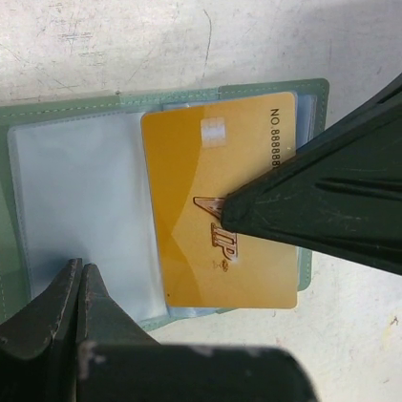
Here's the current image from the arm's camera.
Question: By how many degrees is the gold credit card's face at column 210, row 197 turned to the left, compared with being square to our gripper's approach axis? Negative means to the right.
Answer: 24

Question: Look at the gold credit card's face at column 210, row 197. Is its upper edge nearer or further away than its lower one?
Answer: Nearer

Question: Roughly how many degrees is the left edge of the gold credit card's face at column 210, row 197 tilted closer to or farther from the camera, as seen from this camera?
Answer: 6° farther

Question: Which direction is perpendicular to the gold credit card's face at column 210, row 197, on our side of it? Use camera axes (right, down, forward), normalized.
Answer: (-0.12, 0.25, -0.96)

